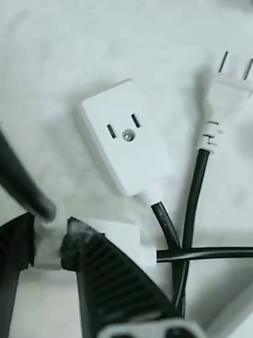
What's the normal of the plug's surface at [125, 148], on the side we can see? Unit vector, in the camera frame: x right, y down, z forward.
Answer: [0.18, -0.22, -0.96]
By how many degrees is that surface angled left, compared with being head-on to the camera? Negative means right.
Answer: -11
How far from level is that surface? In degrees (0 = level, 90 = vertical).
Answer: 10°
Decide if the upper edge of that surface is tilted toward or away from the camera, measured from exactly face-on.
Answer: Away from the camera
